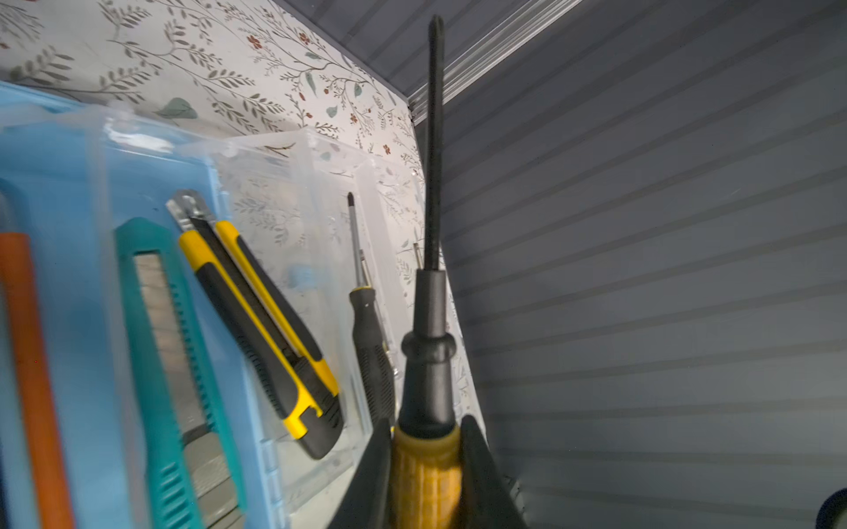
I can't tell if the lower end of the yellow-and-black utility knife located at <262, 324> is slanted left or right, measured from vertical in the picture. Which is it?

Right

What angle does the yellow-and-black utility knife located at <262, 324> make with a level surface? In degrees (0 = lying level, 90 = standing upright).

3 degrees

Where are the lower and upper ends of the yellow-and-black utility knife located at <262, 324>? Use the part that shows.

<337, 443> and <178, 190>

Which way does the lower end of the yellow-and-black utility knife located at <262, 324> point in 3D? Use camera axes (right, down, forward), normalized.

x=0.49, y=0.86, z=0.12

